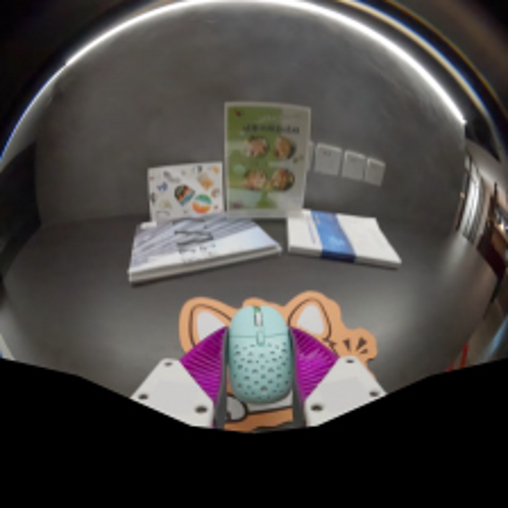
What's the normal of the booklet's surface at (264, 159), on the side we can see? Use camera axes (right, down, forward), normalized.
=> [0.09, 0.55, -0.83]
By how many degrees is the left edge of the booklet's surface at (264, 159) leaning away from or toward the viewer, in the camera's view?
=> 8° toward
